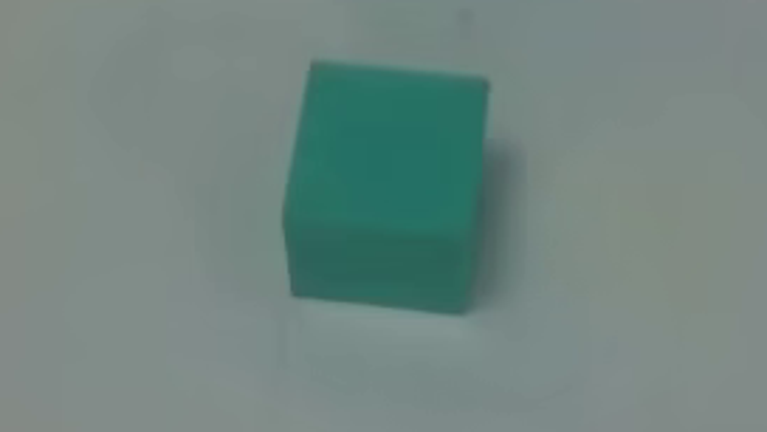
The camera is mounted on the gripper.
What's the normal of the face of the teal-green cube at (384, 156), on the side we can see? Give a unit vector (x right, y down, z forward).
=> x=-0.01, y=-0.48, z=-0.87
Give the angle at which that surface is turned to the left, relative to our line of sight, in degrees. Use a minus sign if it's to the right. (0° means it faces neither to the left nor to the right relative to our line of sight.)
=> 1
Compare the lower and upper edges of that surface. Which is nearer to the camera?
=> lower
